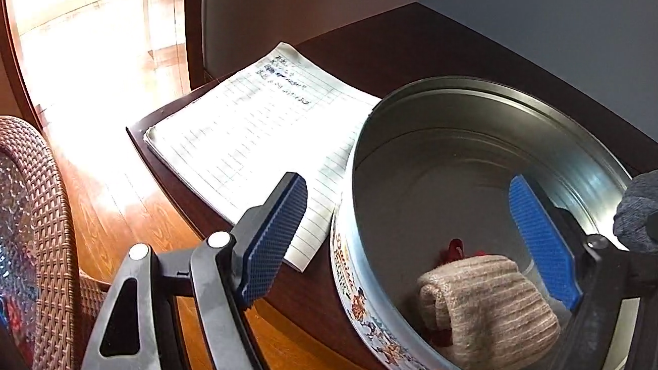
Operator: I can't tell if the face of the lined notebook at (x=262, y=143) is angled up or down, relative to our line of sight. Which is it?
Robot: Up
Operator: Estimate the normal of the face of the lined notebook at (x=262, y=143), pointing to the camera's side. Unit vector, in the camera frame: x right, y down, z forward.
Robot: (0.12, -0.59, -0.80)
